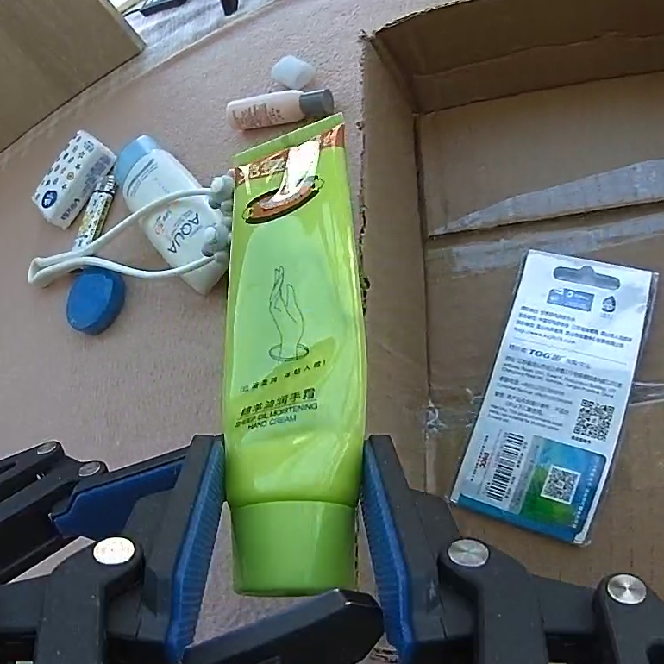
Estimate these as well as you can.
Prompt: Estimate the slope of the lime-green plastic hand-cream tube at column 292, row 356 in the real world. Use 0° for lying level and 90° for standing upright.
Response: 4 deg.

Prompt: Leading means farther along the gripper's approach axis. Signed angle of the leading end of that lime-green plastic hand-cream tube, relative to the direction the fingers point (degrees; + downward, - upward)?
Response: -45

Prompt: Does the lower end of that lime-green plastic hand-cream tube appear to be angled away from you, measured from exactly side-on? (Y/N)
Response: N

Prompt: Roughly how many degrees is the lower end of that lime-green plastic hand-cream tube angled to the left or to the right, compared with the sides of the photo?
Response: 0 deg.

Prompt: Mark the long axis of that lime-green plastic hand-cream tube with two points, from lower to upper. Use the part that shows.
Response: column 294, row 598 and column 291, row 113

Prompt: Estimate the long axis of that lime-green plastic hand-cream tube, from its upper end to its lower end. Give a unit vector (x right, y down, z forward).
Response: x=0.04, y=0.88, z=-0.46

